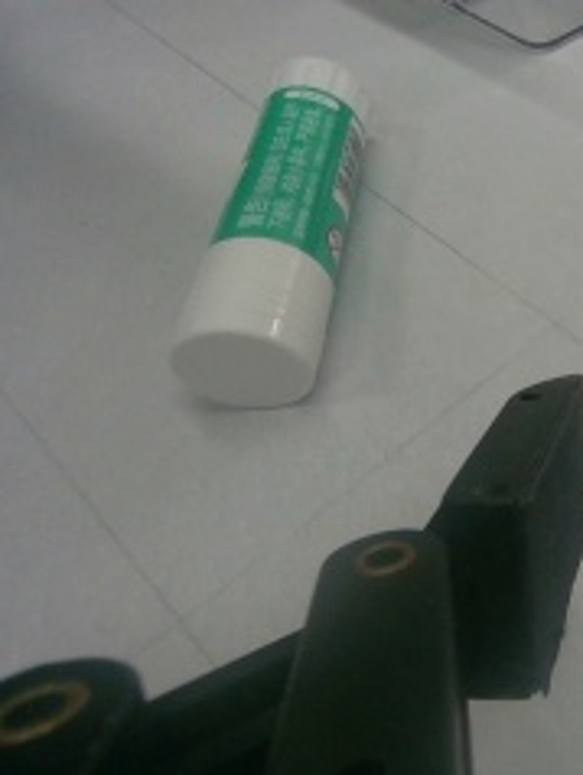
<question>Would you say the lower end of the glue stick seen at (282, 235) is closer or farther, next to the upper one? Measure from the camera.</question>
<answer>closer</answer>
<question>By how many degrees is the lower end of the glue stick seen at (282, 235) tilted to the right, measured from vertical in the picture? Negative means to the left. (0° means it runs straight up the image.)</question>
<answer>-17</answer>
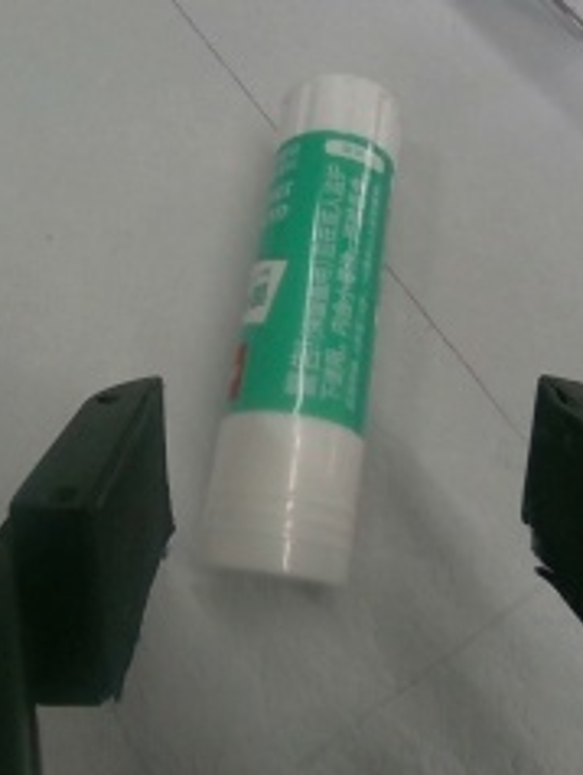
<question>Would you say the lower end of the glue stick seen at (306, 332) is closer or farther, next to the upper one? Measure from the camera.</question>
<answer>closer</answer>
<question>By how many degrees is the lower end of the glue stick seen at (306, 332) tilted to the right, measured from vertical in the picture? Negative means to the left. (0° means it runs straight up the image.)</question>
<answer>-8</answer>
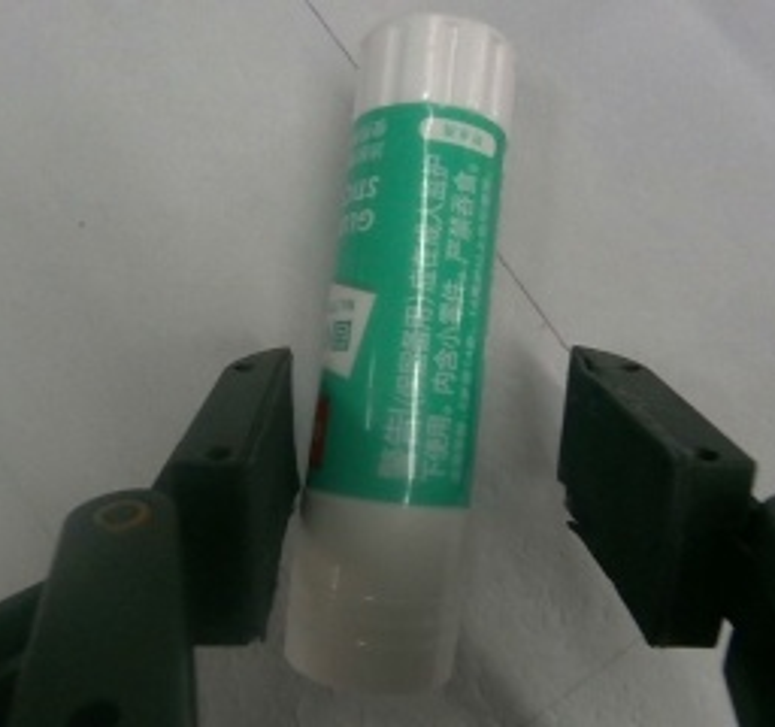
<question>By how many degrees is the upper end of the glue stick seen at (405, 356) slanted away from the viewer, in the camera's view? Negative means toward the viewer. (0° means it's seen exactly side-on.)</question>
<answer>6</answer>
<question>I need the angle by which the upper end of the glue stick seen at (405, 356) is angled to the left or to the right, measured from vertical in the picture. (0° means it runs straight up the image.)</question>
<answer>7° to the right</answer>
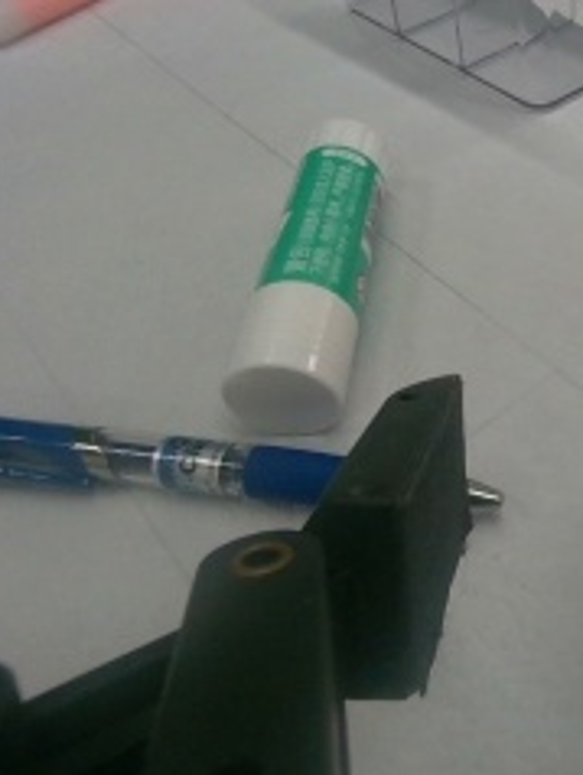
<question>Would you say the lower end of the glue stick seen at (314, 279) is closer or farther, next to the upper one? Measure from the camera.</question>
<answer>closer</answer>
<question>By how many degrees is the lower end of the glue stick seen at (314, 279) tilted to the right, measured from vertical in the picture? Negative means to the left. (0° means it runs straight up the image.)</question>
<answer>-16</answer>
